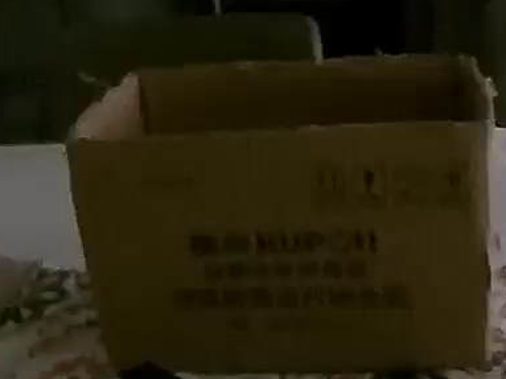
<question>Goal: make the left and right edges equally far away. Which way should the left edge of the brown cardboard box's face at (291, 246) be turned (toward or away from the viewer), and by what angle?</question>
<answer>turn it 8° toward the viewer</answer>
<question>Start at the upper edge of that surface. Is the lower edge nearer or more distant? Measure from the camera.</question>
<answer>more distant</answer>
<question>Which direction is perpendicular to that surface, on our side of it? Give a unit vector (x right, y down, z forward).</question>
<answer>x=-0.17, y=0.41, z=-0.90</answer>
